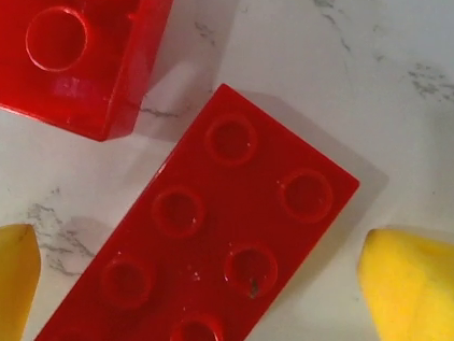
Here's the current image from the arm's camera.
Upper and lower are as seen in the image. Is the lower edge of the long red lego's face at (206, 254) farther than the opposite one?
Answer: Yes
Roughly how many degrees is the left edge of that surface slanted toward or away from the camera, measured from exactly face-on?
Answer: Away from the camera by 5°
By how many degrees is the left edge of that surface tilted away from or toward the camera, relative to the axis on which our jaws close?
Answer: Away from the camera by 5°
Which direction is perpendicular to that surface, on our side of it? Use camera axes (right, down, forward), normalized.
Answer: [-0.03, 0.13, -0.99]
